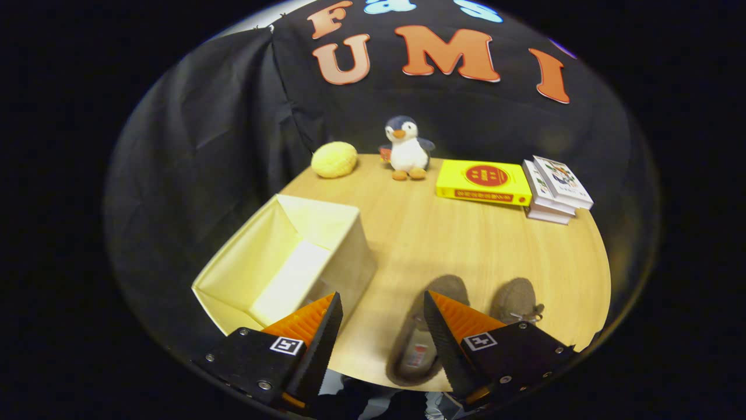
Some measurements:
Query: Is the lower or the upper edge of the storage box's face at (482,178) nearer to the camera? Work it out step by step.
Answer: Normal (right, down, forward): [-0.29, -0.71, -0.64]
Result: Lower
